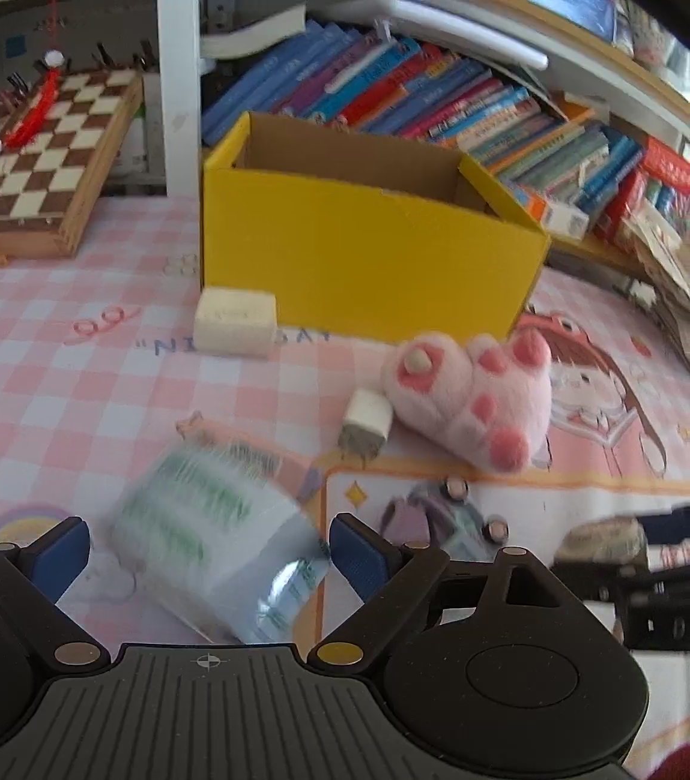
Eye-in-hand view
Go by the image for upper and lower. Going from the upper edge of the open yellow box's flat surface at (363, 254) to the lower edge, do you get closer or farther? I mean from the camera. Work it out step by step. Normal (right, down, forward): (0.03, 0.73, -0.68)
Result: Farther.
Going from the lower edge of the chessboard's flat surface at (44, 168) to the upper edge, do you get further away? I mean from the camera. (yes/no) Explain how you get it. Normal (right, down, forward): (0.21, -0.31, -0.93)
Result: Yes.
